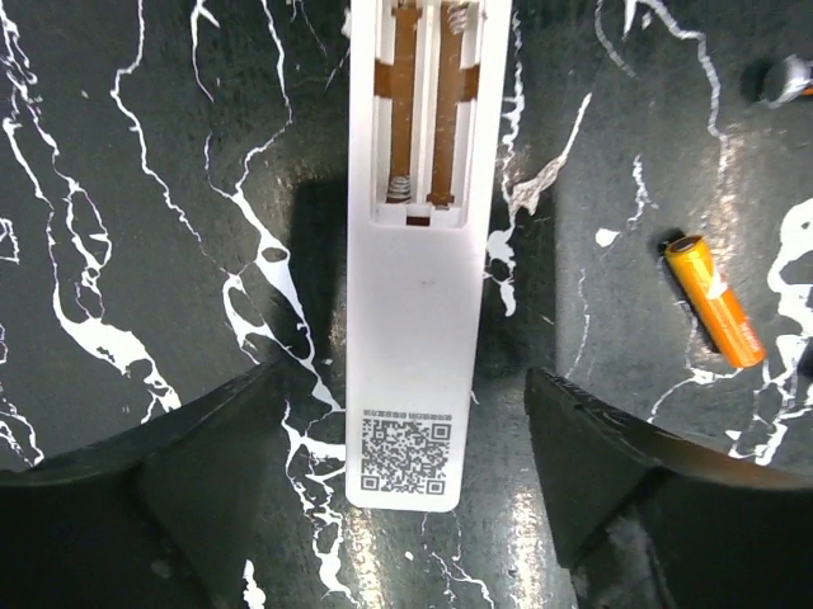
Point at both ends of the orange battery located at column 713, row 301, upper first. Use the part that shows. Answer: column 677, row 239 and column 751, row 366
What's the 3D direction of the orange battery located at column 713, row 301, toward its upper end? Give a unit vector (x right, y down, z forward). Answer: (-0.60, -0.76, -0.24)
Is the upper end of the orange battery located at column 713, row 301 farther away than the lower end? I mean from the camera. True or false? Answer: false
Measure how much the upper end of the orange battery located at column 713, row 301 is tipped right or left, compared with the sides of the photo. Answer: left by 30°
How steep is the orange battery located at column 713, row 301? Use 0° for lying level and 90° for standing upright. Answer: 0°
